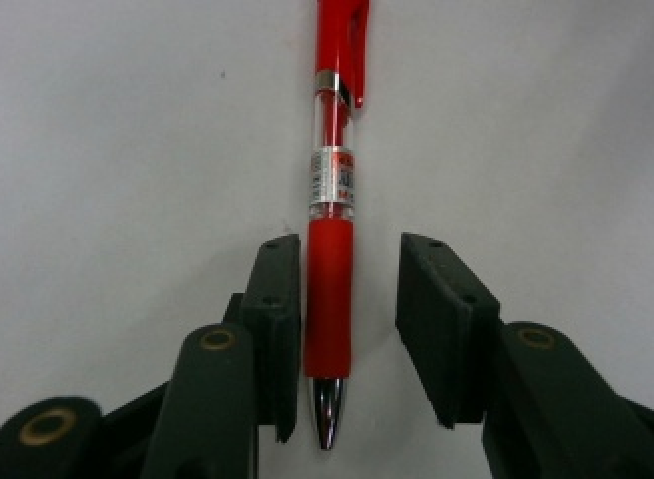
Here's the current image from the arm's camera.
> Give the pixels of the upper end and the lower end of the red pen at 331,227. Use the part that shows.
339,0 and 323,448
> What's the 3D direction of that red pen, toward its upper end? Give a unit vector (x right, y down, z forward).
(0.04, -0.97, 0.26)
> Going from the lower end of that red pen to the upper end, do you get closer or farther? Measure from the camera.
farther
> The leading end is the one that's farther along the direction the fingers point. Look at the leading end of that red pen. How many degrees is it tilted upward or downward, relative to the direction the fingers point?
up by 58 deg
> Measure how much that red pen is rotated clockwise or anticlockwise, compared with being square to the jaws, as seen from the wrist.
clockwise by 3 deg
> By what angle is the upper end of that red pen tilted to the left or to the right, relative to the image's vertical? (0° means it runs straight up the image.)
right by 2 deg
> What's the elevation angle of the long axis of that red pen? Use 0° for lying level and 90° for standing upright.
0 deg
